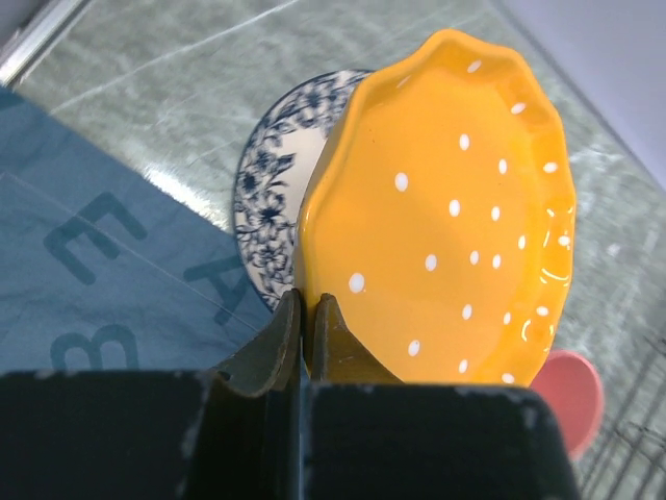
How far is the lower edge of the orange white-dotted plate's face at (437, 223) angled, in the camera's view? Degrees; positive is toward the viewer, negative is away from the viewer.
-7
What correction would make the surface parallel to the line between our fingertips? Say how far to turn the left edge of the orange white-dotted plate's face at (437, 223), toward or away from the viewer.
turn it 33 deg away from the viewer
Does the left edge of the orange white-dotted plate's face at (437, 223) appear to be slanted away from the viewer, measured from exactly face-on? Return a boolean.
false
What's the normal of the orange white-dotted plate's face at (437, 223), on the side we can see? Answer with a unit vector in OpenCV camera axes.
x=0.54, y=0.13, z=-0.83
